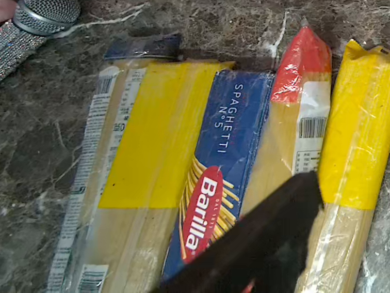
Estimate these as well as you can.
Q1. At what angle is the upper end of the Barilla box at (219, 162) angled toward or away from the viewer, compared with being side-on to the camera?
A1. 7 degrees toward.

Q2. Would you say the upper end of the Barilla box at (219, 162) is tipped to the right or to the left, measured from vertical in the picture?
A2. Right.

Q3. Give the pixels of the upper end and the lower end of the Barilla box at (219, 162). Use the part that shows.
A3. (246, 70) and (187, 277)

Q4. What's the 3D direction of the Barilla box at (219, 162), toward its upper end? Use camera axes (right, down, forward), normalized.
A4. (0.17, -0.98, -0.09)

